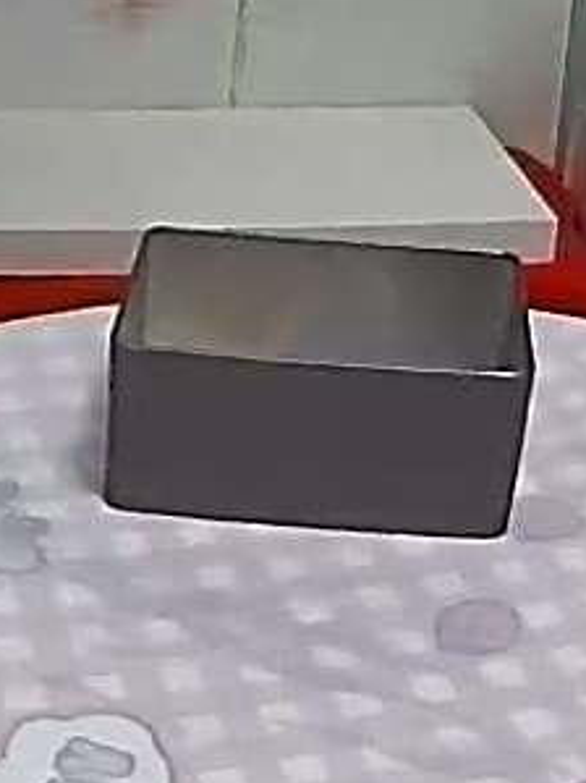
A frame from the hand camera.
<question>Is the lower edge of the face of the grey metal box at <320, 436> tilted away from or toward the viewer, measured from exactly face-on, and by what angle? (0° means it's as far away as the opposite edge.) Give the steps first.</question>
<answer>Normal (right, down, forward): (-0.06, 0.52, -0.85)
Result: away by 33°</answer>
